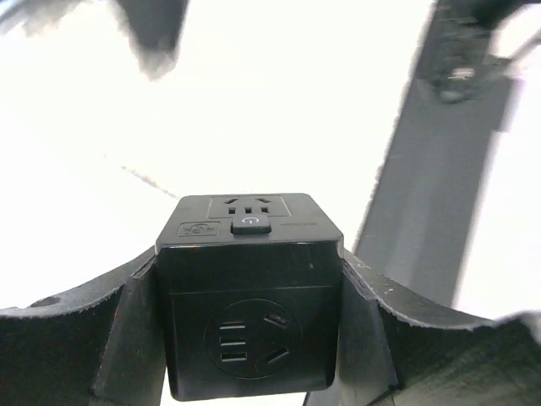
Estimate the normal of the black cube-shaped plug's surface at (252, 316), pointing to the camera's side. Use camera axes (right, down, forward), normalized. (0.12, 0.20, -0.97)
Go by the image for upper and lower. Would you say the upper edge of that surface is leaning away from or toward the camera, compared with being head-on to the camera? toward
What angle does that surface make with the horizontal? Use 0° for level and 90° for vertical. 17°
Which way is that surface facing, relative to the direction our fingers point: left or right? right
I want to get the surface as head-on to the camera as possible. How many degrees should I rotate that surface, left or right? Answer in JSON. {"turn": "left", "degrees": 5}
